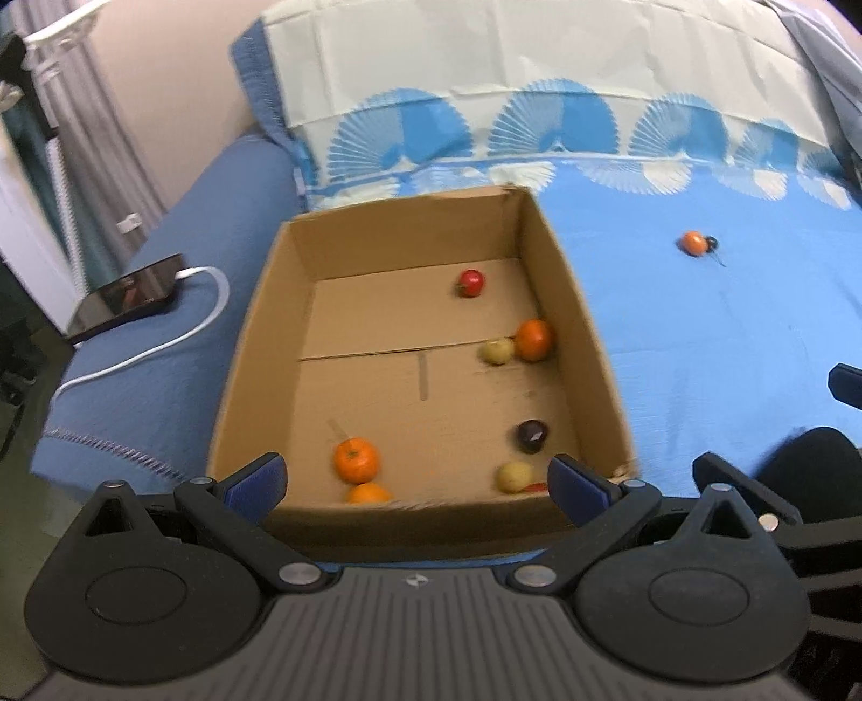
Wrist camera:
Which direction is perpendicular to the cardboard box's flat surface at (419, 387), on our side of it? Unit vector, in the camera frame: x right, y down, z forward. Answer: (-0.13, -0.61, -0.78)
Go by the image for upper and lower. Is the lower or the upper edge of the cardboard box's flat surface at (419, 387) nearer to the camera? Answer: Lower.
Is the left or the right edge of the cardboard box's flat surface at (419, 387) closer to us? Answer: Right.
